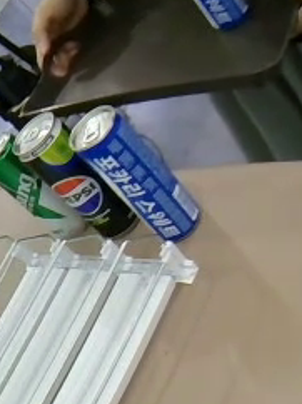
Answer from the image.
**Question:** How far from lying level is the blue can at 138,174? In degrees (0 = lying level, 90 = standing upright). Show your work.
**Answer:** Ends: upper 83,116; lower 189,234
Axis, lower to upper (right, down, forward): [-0.58, -0.65, -0.49]
Up: [-0.56, -0.60, -0.57]
Result: 85 degrees

